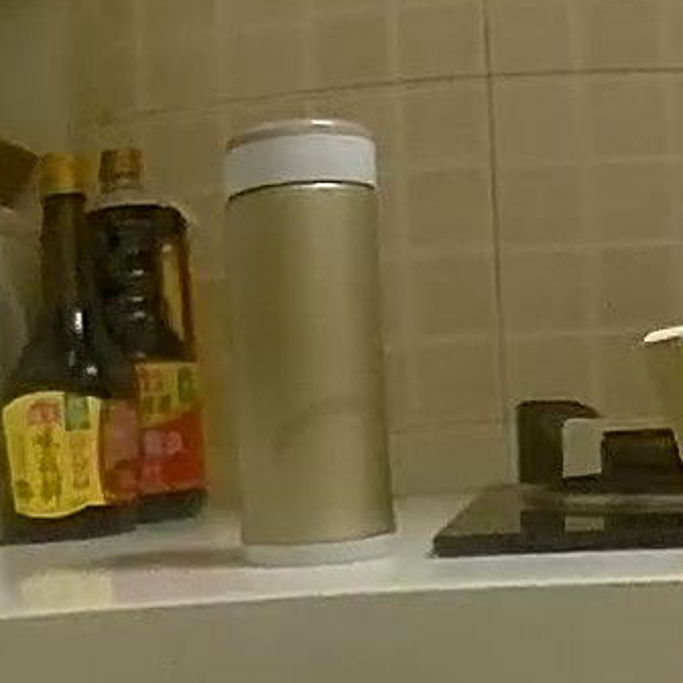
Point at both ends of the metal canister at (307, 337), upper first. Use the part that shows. (306, 118) and (312, 557)
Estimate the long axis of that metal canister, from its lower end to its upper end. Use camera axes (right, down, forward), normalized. (-0.02, -1.00, 0.08)
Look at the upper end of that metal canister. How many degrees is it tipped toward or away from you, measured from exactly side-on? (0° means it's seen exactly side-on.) Away by 5 degrees.
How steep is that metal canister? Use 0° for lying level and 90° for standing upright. 85 degrees.
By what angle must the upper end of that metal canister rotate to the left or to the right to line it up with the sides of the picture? Turn it right by 1 degree.
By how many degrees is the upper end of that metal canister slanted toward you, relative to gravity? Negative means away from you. -3
